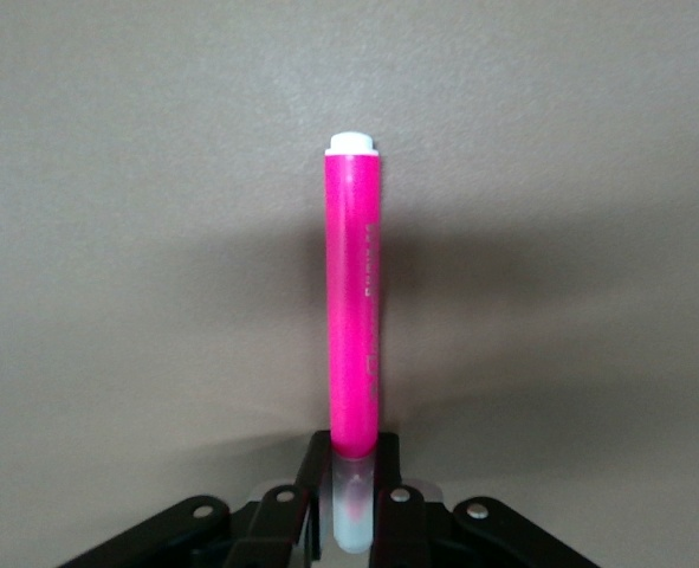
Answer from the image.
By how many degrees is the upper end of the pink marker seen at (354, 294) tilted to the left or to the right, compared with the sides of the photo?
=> 0 deg
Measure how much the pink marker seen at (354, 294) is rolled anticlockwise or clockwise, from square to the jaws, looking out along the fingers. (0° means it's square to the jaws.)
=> 2 deg clockwise
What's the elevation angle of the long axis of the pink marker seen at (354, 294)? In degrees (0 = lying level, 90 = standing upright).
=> 2 deg
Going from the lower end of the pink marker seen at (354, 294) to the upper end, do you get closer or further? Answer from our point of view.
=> closer
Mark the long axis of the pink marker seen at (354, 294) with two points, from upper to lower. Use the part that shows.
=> (353, 133) and (355, 457)
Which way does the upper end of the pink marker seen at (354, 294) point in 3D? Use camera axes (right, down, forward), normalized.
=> (-0.01, -0.96, -0.27)
